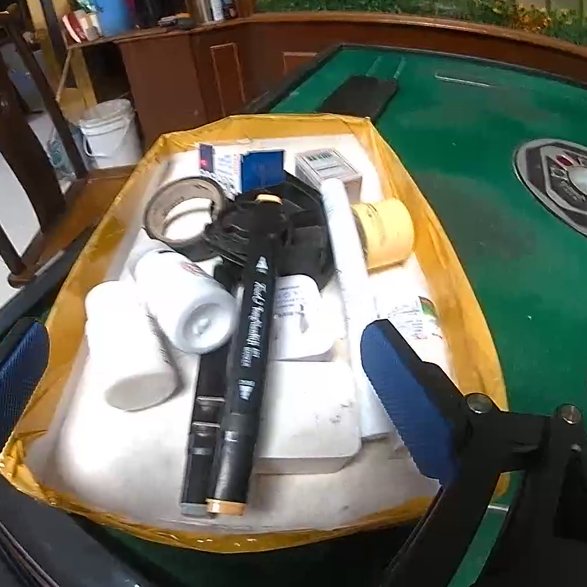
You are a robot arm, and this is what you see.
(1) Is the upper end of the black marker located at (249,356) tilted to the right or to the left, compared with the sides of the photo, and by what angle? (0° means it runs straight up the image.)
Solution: right by 8°
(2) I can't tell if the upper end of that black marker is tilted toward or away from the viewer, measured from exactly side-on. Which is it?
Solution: away
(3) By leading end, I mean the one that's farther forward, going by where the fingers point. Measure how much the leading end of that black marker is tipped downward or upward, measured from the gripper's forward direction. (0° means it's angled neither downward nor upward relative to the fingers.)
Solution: up by 33°
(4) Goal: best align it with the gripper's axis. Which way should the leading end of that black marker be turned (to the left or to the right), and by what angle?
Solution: turn it left by 12°
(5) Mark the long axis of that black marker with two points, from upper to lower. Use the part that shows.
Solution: (267,194) and (223,514)
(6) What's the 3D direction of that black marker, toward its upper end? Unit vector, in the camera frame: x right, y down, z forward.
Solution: (0.04, -0.86, 0.51)
